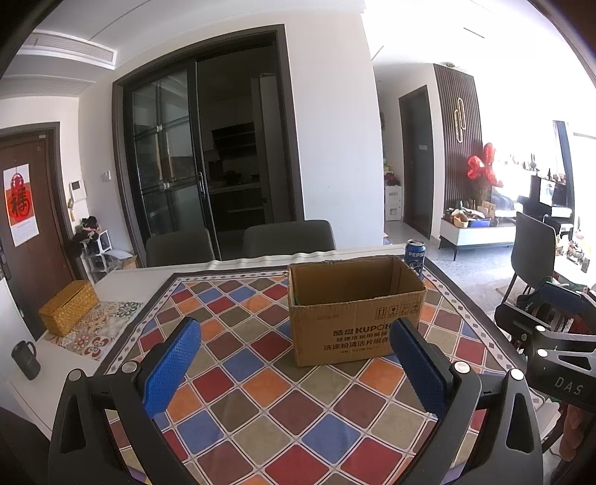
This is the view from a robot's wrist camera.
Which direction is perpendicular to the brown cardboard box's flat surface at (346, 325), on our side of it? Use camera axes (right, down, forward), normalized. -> (0.02, 0.37, -0.93)
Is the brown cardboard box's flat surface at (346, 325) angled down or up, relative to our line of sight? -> down
